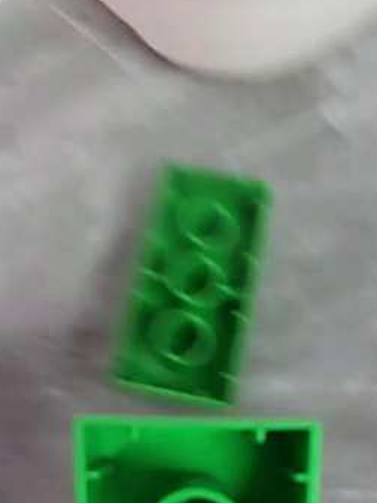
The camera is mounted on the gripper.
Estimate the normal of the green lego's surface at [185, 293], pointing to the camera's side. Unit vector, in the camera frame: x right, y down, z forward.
(-0.01, -0.32, -0.95)
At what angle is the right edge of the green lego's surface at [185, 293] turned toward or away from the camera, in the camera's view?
1 degree toward
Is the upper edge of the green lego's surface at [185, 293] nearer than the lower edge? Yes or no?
No
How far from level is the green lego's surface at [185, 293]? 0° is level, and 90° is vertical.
3 degrees
